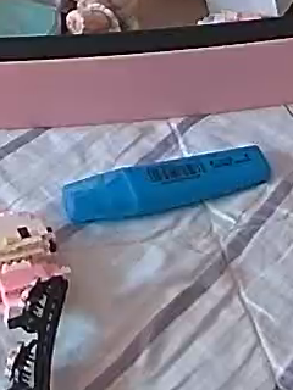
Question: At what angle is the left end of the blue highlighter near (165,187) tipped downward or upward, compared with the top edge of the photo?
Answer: down by 13 degrees

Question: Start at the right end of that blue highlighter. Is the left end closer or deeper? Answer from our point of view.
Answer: closer

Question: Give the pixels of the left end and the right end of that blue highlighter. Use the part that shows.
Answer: (60,208) and (269,161)

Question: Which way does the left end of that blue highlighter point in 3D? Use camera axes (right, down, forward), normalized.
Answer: (-0.92, 0.20, -0.33)

